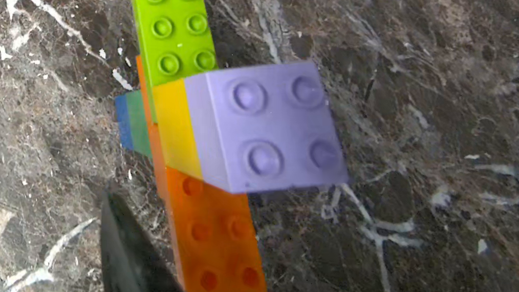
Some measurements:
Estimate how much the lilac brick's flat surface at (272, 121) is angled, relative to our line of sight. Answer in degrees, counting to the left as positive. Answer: -29
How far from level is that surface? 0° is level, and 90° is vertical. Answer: 1 degree
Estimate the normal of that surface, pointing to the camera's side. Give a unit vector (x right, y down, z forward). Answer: [0.47, 0.03, -0.88]
